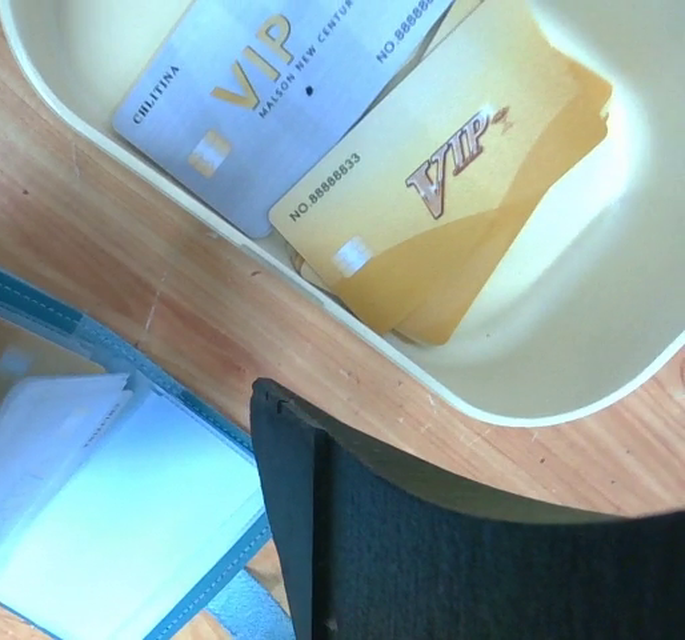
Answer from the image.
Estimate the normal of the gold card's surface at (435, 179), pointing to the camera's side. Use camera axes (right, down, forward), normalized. x=0.40, y=0.29, z=-0.87
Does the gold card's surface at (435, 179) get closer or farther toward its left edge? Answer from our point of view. Closer.
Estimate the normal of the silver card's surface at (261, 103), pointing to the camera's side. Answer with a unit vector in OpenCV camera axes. x=0.38, y=0.29, z=-0.88
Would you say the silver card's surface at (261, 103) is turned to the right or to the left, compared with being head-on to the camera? To the right.
